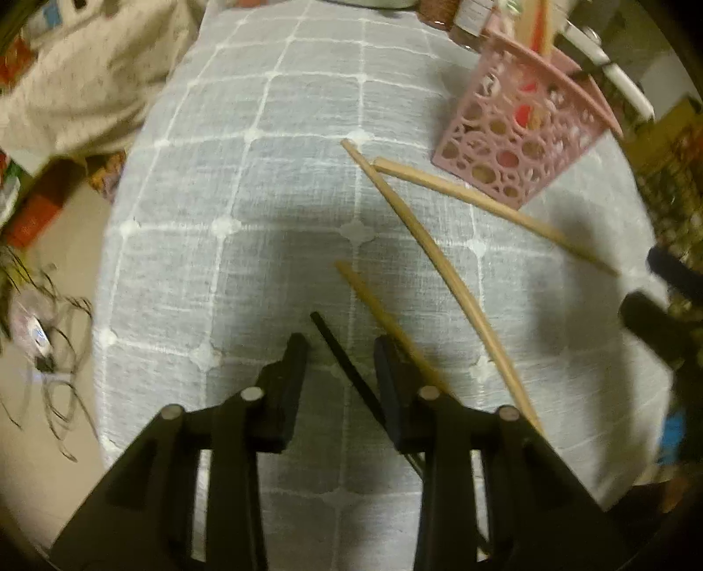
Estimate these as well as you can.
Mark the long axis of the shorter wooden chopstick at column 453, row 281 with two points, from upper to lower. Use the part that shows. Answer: column 342, row 140 and column 538, row 436
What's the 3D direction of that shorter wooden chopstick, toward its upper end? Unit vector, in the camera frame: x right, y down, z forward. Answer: [-0.55, -0.83, 0.15]
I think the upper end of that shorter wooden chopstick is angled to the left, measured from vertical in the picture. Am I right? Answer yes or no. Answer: yes
